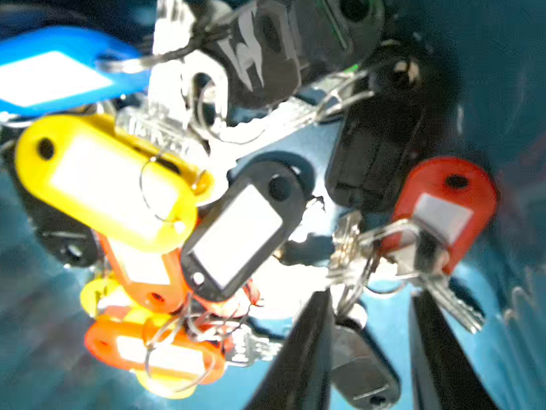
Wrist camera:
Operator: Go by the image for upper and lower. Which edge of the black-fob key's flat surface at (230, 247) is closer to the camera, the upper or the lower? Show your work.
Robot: Normal (right, down, forward): [-0.29, 0.51, -0.81]
Result: Upper
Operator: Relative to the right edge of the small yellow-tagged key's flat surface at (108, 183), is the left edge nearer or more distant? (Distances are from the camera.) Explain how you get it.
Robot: Normal (right, down, forward): [-0.21, 0.31, -0.93]
Result: More distant
